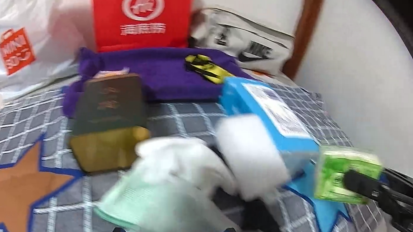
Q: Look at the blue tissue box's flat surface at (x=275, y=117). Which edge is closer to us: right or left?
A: Left
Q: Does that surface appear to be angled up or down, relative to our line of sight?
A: Up
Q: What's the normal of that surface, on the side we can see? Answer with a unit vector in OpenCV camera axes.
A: [0.20, -0.77, -0.61]
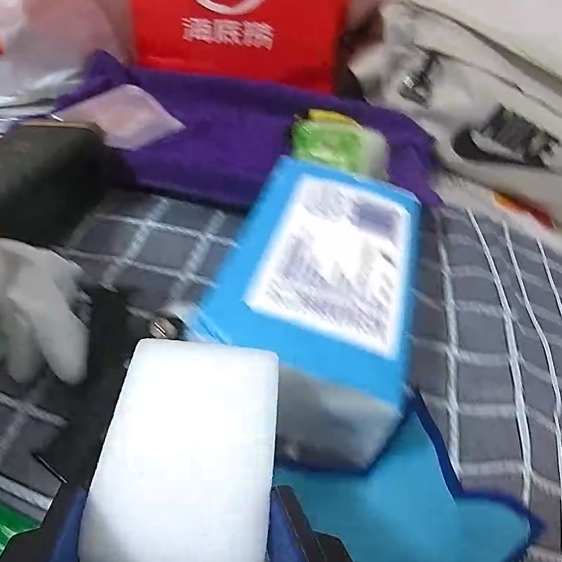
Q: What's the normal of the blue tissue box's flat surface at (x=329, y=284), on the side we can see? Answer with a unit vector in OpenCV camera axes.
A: [0.14, -0.71, -0.69]
